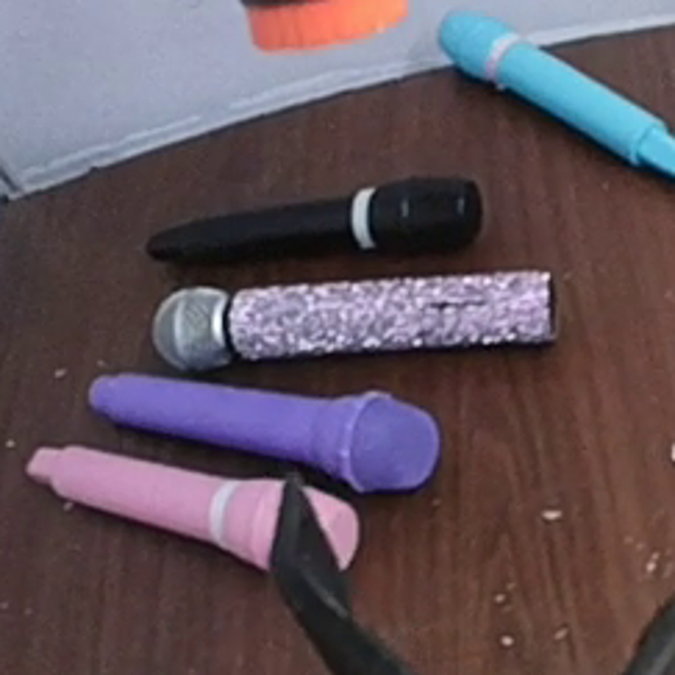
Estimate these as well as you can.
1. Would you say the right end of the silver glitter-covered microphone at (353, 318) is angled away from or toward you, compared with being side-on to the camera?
Toward me
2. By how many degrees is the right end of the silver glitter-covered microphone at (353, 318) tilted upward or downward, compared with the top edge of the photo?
3 degrees upward
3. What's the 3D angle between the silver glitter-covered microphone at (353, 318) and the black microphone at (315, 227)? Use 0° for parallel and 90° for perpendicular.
8 degrees
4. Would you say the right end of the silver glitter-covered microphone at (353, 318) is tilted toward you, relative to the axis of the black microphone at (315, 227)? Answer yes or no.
No
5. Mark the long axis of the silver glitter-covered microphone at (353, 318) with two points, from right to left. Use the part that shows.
(554, 311) and (153, 332)
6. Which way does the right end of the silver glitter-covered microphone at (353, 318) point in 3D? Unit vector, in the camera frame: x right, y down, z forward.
[0.93, -0.04, -0.37]
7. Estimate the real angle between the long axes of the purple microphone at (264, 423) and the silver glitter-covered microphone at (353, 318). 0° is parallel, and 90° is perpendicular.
17 degrees
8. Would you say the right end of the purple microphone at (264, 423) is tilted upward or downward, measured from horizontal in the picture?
Downward
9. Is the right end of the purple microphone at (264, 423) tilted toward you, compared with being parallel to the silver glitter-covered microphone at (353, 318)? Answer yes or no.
Yes
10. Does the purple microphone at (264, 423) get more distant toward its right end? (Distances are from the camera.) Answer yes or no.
No
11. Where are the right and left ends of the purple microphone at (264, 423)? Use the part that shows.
(437, 459) and (90, 389)
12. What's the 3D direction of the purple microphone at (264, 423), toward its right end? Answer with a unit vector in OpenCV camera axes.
[0.80, 0.11, -0.59]
